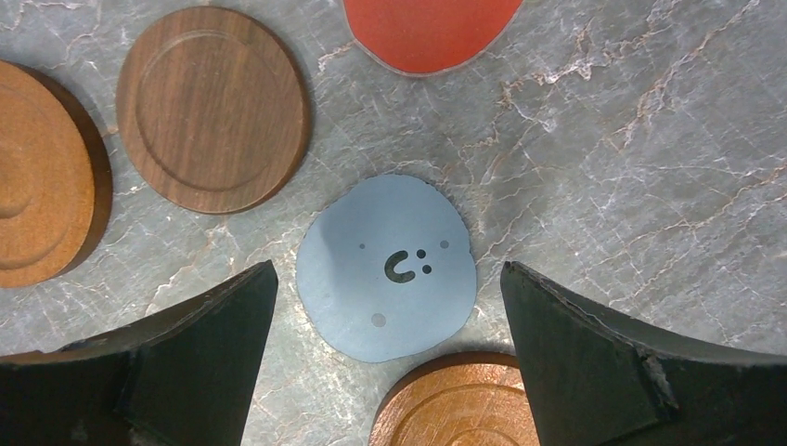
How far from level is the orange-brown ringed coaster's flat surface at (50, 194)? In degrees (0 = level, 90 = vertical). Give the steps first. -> Normal (right, down, forward): x=-0.20, y=0.13, z=-0.97
Up: x=-0.10, y=0.16, z=-0.98
Result: 6°
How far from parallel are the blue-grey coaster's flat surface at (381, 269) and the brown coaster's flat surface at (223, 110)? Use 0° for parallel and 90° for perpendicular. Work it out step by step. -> Normal (right, down, forward): x=-0.11, y=0.17, z=-0.98
Other normal: x=-0.12, y=0.16, z=-0.98
Result: 0°
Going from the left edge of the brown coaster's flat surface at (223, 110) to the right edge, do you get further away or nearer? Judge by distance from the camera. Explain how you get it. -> Normal (right, down, forward): x=-0.12, y=0.16, z=-0.98
Result: Nearer
